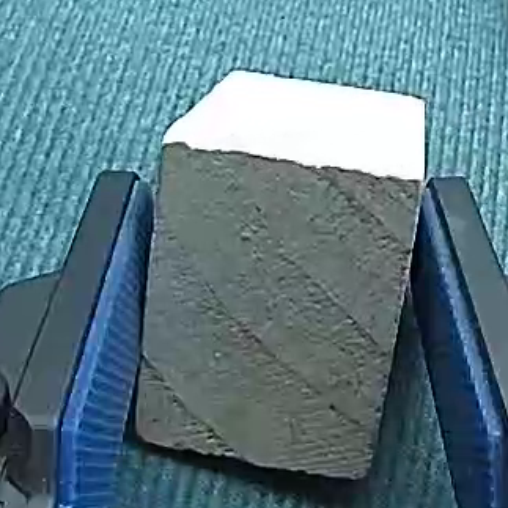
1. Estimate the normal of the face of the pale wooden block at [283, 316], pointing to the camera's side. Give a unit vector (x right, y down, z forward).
x=-0.18, y=0.37, z=-0.91
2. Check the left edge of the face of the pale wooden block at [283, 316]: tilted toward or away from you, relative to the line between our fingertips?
Away.
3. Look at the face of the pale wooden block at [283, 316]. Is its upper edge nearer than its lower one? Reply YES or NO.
YES
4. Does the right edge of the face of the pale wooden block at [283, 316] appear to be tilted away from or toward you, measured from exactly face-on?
Toward.
